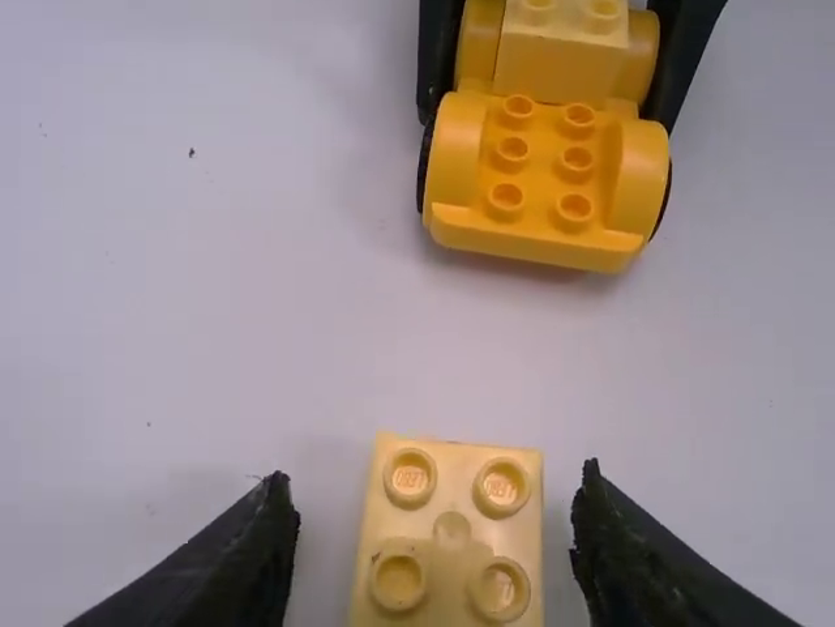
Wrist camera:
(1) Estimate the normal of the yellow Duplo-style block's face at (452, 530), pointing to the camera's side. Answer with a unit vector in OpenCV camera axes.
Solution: (-0.01, -0.45, -0.89)
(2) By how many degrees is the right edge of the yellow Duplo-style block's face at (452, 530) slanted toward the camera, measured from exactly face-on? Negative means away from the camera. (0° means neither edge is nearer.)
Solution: -3
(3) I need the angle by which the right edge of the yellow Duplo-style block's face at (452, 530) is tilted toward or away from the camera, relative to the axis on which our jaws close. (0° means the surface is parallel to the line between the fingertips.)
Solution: Away from the camera by 1 degree
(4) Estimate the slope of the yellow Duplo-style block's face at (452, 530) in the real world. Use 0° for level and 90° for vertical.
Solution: 3 degrees
